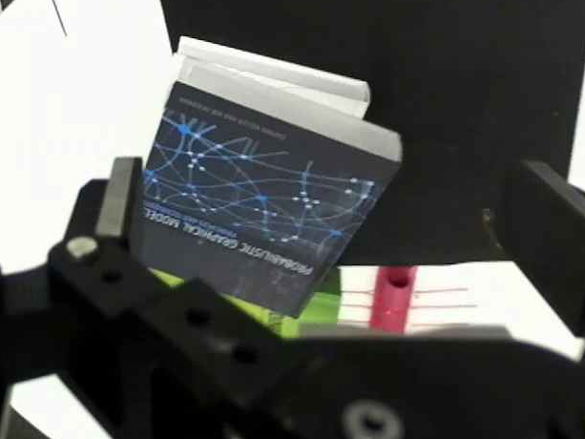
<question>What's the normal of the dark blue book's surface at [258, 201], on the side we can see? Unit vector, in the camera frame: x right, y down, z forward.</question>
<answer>x=-0.05, y=0.68, z=-0.73</answer>
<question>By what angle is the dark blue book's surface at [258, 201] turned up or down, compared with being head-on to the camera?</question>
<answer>42° down.</answer>
